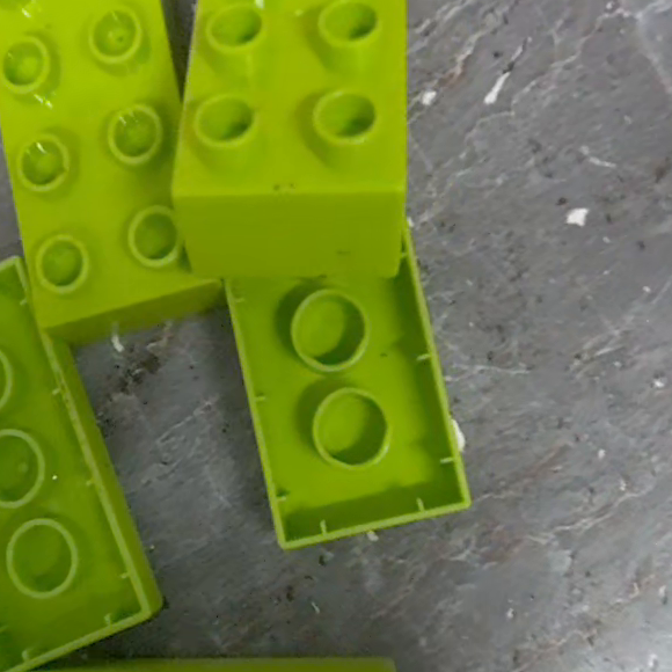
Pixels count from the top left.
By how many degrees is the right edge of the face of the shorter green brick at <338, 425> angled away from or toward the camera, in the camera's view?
3° toward.
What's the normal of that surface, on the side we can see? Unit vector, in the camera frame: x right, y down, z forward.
(-0.05, -0.06, -1.00)
